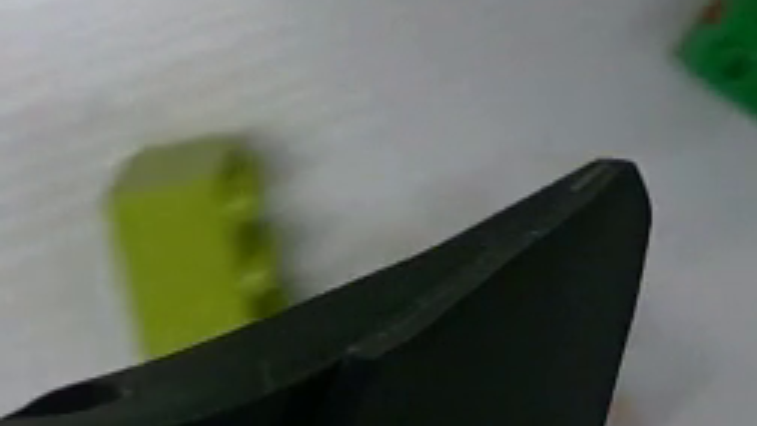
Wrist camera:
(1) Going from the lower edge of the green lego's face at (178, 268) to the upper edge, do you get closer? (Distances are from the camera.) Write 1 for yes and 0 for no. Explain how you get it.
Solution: Normal (right, down, forward): (0.01, 0.31, -0.95)
Result: 1
